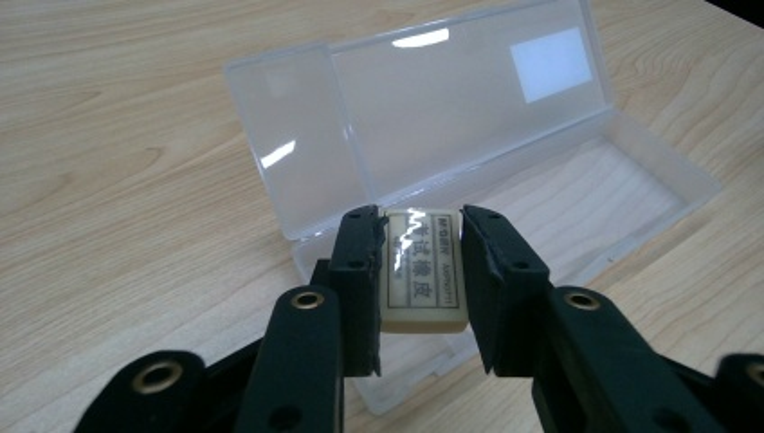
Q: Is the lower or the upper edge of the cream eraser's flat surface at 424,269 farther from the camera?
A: the upper edge
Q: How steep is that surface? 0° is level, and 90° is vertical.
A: 4 degrees
